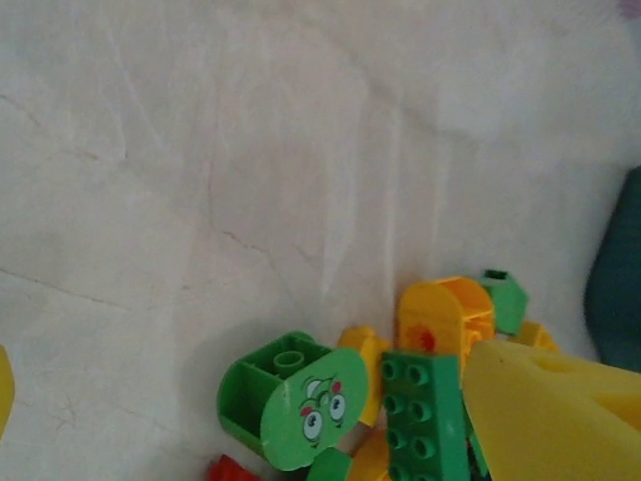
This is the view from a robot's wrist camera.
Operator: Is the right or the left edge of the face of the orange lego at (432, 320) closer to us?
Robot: the right edge
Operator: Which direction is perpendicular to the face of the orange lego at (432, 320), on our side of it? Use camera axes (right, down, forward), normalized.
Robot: [-0.70, 0.06, -0.71]
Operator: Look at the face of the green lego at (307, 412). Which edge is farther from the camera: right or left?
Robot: the right edge
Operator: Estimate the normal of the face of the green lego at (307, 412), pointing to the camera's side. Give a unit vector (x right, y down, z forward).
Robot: [0.71, 0.06, -0.70]
